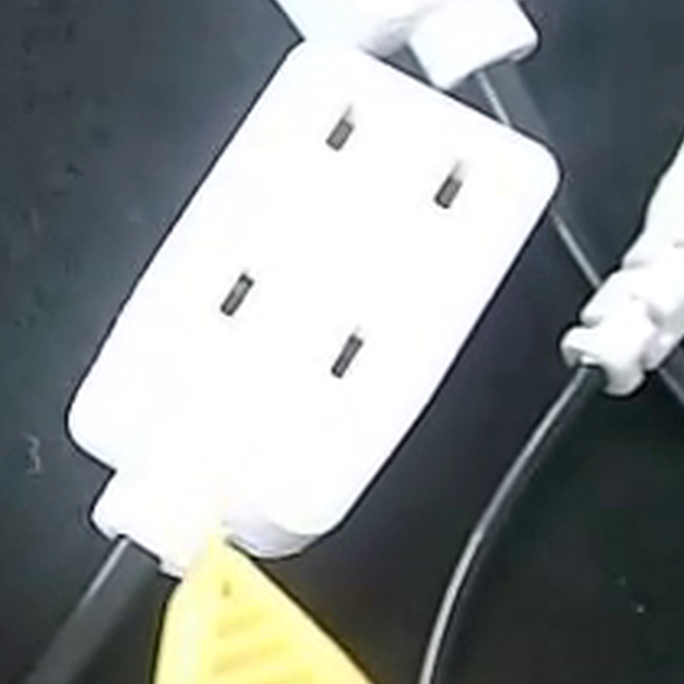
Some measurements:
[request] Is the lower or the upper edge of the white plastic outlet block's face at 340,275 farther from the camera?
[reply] the upper edge
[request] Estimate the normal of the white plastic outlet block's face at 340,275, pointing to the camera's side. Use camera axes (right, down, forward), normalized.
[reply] [0.24, -0.26, -0.93]
